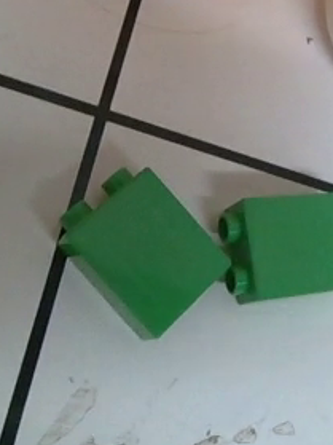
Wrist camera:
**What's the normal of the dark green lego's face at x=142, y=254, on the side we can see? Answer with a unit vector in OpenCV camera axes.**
(0.26, -0.20, -0.95)

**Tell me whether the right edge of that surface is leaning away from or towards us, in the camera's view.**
Away

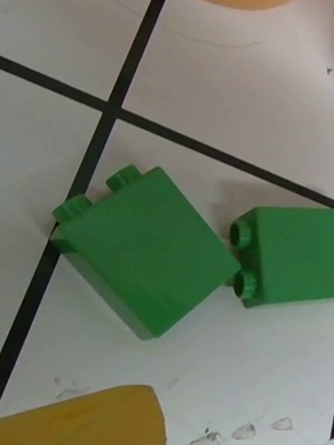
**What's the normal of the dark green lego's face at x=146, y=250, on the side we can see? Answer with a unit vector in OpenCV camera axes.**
(0.25, -0.23, -0.94)

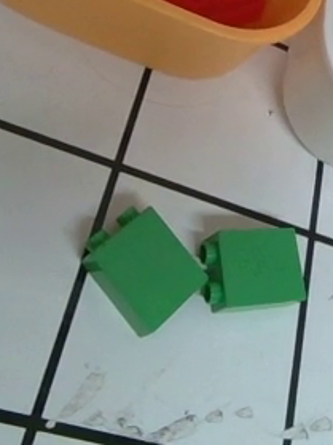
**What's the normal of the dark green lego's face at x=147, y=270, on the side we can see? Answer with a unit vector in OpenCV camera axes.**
(0.30, -0.26, -0.92)

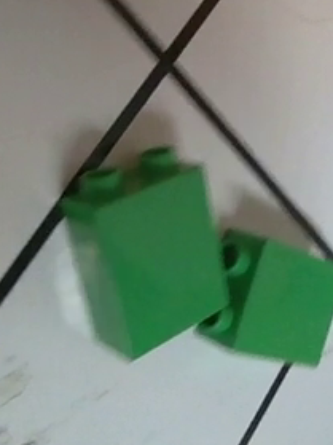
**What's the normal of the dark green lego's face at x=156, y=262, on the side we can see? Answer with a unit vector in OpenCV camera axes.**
(0.59, 0.17, -0.79)

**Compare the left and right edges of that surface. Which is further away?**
Right

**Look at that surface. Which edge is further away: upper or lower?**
Lower

